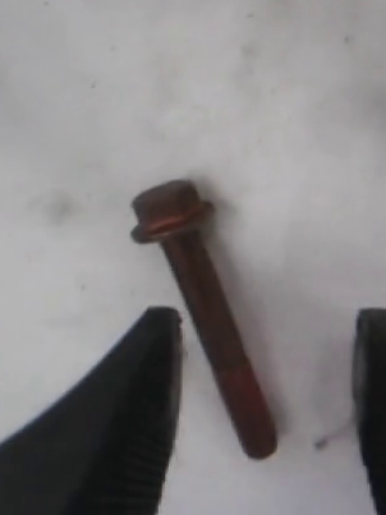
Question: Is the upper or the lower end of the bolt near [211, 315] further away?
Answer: Lower.

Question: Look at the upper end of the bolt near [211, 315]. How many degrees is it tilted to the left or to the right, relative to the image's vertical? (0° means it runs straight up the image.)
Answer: Left by 22°.

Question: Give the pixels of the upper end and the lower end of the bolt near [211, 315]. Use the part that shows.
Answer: [159, 185] and [268, 456]

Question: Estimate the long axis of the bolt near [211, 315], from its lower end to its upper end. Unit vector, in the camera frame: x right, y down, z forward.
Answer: [-0.36, -0.89, -0.29]

